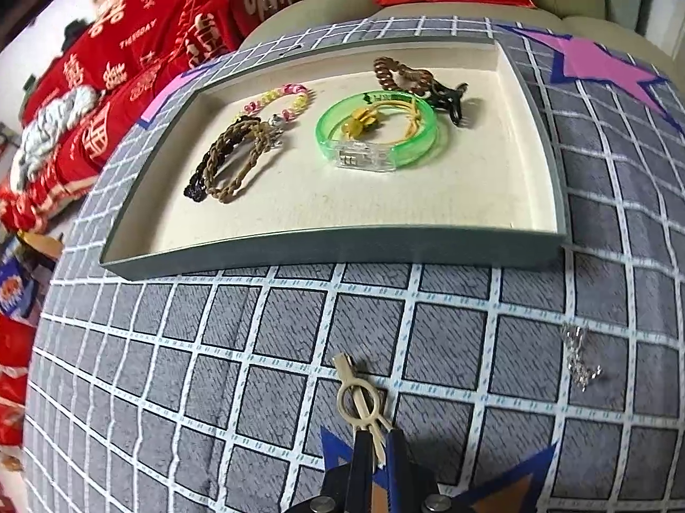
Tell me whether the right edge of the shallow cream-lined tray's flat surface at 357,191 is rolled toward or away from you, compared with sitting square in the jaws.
Toward me
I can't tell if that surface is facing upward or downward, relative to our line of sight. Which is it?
Upward
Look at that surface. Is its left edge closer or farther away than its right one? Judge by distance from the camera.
Farther away
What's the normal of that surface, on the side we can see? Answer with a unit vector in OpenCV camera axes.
x=-0.27, y=-0.47, z=-0.84
